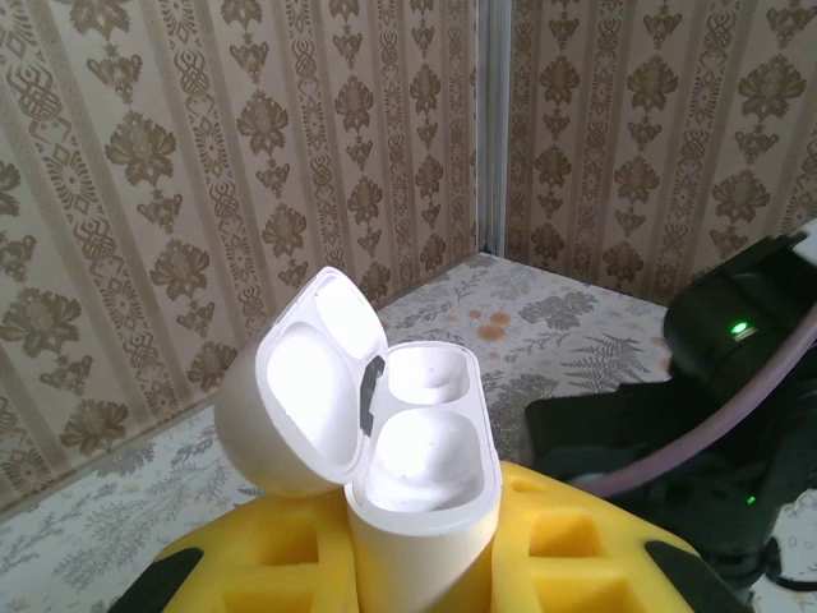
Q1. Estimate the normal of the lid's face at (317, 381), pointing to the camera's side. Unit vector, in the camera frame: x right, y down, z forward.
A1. x=0.81, y=-0.54, z=-0.22

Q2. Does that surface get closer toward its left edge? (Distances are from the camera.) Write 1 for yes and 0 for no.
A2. 1

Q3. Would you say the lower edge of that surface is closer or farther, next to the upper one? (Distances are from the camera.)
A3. closer

